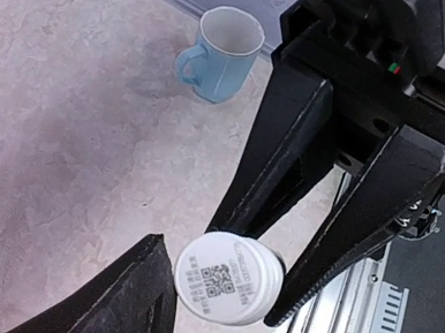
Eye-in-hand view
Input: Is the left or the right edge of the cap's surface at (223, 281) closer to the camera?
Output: right
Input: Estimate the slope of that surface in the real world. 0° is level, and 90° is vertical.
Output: 26°
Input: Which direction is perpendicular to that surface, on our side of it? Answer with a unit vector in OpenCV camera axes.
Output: x=-0.19, y=-0.26, z=-0.95
